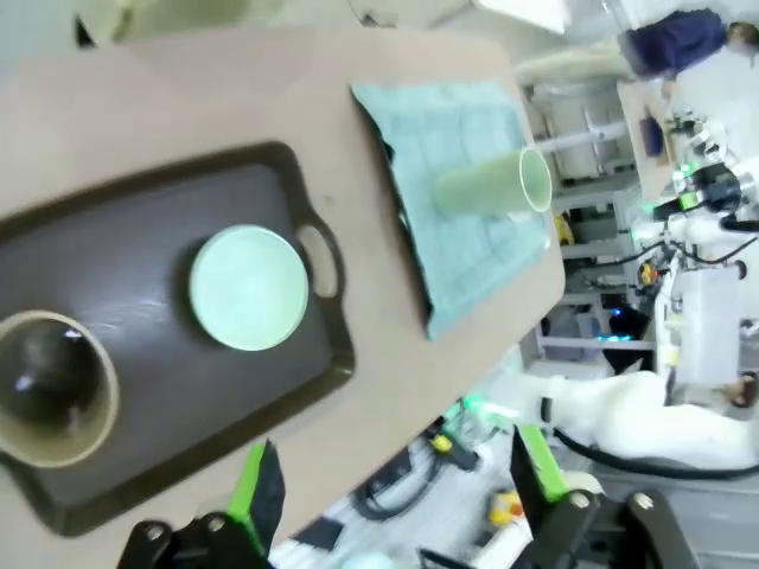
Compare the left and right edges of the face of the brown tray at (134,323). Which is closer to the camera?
left
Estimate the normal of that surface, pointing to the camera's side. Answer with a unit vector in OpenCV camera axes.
[0.67, -0.03, -0.74]
